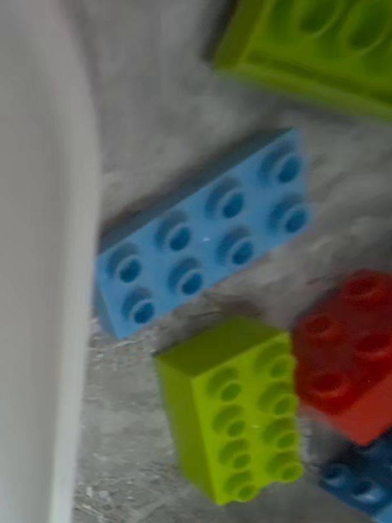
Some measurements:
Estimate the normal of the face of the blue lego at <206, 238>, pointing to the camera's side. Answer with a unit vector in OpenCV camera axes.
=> (0.65, 0.24, -0.72)
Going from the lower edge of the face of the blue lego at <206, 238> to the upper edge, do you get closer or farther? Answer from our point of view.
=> Closer
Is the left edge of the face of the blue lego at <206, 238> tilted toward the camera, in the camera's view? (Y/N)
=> Y
